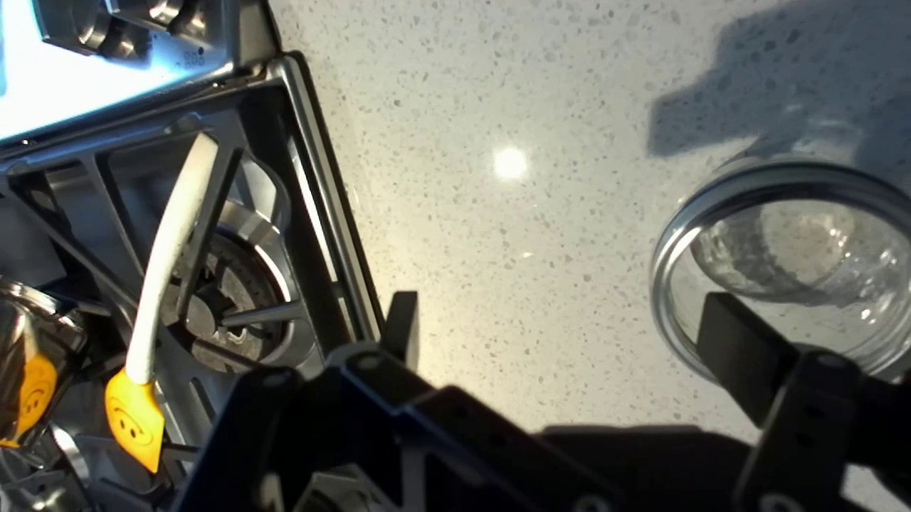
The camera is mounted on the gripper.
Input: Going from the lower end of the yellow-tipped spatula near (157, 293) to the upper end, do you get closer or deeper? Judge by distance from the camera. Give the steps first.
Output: Ends: upper (199, 132); lower (111, 472)
Axis, lower to upper (right, down, forward): [0.45, -0.77, -0.46]
Result: closer
